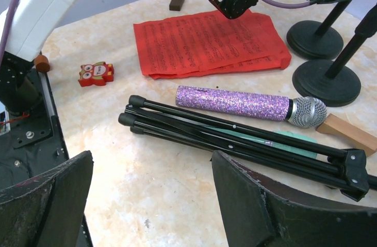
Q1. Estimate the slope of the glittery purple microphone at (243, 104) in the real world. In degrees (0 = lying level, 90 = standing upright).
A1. 3°

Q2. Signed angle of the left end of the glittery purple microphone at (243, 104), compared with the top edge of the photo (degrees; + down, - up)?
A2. -8

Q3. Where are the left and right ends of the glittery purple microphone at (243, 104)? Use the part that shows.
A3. (176, 95) and (326, 115)

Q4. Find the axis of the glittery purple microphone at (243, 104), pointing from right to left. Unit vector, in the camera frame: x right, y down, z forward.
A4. (-0.98, -0.17, 0.13)

